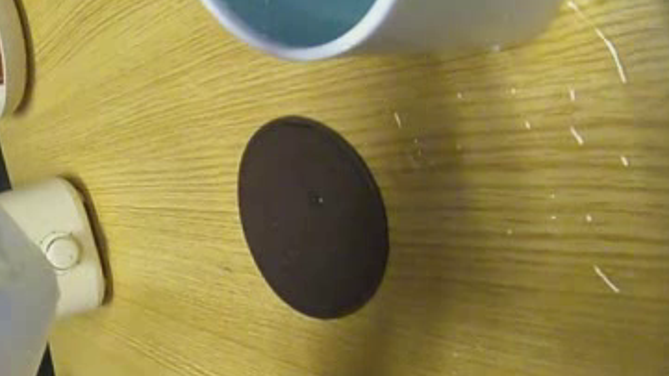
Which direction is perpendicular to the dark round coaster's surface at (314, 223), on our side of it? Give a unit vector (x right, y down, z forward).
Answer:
x=-0.66, y=0.18, z=-0.73
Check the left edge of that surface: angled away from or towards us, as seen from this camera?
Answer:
Away
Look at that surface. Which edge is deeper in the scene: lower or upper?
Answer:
Lower
